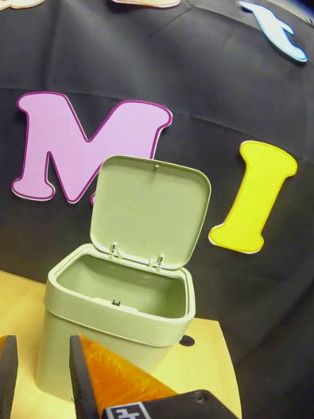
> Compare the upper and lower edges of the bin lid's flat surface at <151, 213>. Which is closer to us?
upper
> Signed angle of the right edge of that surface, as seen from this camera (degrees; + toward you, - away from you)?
4
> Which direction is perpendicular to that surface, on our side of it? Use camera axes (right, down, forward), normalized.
(-0.05, 0.19, -0.98)
